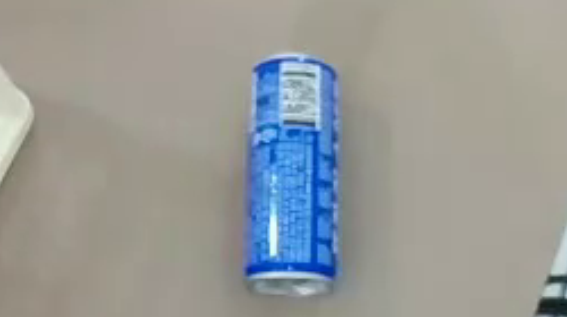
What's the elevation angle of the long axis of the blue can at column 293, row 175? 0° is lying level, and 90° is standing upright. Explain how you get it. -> Ends: upper column 295, row 55; lower column 291, row 294
Axis, lower to upper (right, down, forward): (0.02, -0.96, 0.28)
Up: (-0.03, -0.28, -0.96)
Result: 0 degrees.
